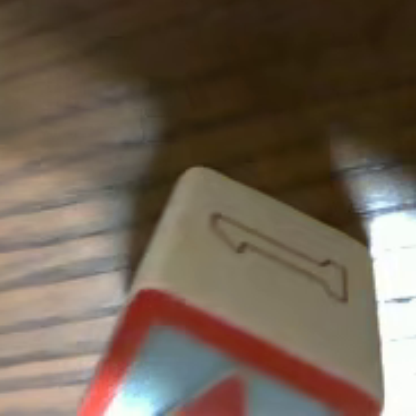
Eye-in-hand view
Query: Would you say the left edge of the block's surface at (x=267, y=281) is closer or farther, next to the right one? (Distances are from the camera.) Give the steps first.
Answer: Normal (right, down, forward): x=0.39, y=-0.78, z=-0.49
Result: closer
